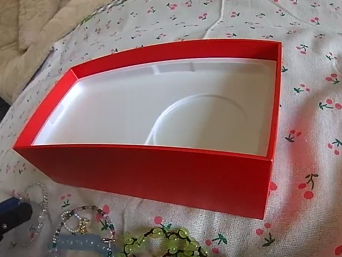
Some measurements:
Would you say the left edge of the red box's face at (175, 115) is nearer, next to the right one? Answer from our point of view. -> no
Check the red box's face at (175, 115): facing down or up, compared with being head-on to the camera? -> up
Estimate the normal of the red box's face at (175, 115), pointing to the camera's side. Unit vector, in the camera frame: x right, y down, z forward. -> (-0.35, -0.58, -0.73)
